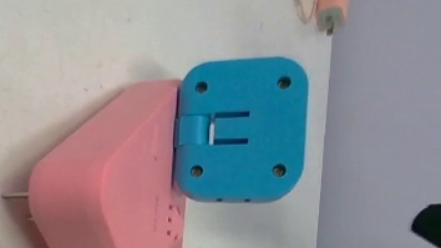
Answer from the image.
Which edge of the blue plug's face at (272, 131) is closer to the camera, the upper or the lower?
the lower edge
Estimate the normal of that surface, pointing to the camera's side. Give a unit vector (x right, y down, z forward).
(-0.04, -0.34, -0.94)
